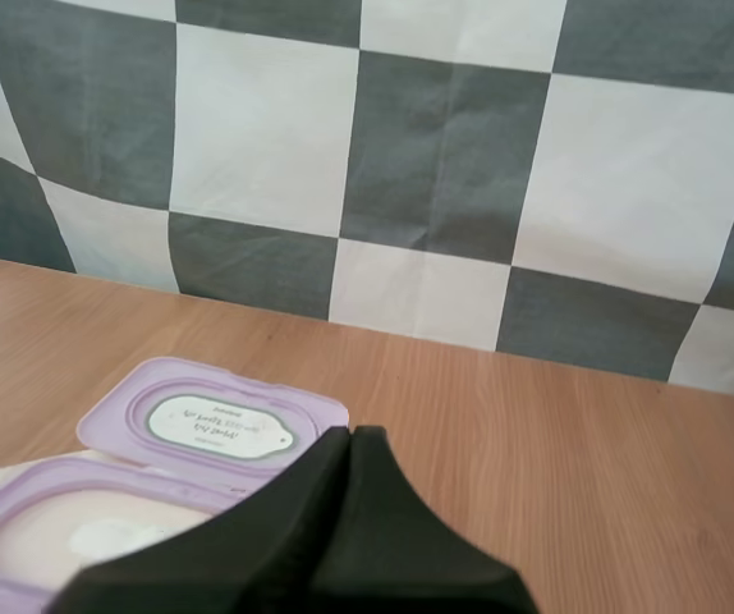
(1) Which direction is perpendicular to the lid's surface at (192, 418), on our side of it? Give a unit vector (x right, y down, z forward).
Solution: (0.23, -0.83, -0.51)
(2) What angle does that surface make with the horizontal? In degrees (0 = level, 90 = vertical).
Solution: 10 degrees.
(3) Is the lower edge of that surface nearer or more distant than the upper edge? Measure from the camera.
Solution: Nearer.
